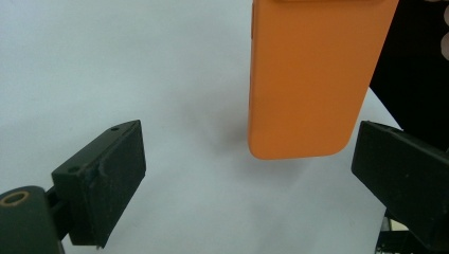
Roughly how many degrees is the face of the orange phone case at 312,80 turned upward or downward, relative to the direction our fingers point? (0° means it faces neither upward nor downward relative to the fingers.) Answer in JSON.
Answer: {"direction": "down", "degrees": 15}
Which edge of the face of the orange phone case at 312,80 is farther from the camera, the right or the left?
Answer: Right.
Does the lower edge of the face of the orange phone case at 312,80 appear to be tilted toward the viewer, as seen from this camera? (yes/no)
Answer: No.
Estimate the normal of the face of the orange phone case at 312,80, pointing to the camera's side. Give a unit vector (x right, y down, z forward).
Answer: x=0.09, y=0.54, z=-0.84
